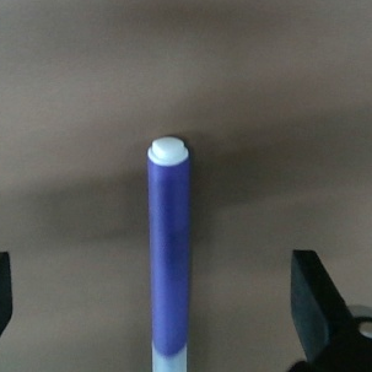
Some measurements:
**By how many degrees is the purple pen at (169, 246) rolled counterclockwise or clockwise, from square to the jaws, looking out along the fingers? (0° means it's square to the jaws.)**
clockwise by 1 degree

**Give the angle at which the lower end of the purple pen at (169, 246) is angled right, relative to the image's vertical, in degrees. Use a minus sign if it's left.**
0

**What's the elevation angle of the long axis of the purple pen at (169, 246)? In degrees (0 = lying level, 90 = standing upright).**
1 degree

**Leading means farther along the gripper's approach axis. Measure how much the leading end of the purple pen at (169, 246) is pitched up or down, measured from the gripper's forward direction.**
down by 75 degrees

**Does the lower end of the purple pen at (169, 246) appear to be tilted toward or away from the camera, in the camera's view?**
away

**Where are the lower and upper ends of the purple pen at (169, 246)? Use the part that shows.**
(170, 371) and (168, 137)

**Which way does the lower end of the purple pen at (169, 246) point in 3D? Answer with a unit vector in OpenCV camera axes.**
(-0.01, 0.85, 0.53)

